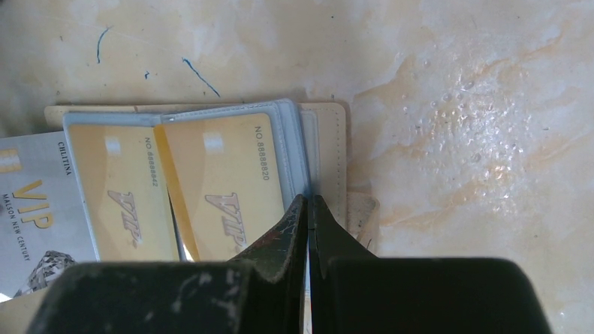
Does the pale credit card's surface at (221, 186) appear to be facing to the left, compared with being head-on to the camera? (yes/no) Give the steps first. Normal (right, down, forward): x=-0.22, y=0.31, z=-0.93
Result: Yes.
